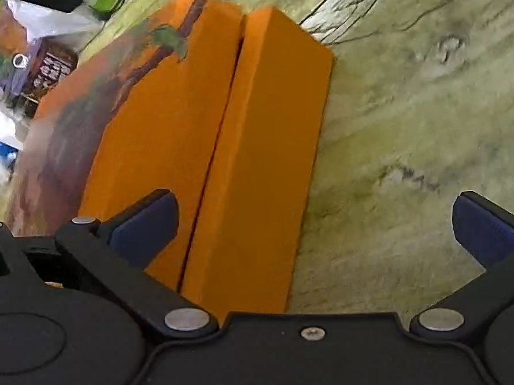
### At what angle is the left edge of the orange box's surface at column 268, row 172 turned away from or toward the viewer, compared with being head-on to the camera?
Toward by 43 deg.

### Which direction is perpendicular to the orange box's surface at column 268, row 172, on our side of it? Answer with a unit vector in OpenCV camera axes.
x=0.66, y=0.03, z=-0.75

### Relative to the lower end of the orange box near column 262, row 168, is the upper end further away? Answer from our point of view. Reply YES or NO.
YES

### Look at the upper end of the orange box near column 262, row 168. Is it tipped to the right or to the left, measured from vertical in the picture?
Right.

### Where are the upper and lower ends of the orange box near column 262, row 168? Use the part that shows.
column 303, row 15 and column 224, row 320

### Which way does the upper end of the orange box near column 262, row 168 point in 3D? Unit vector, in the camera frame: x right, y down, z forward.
x=0.24, y=-0.95, z=0.17

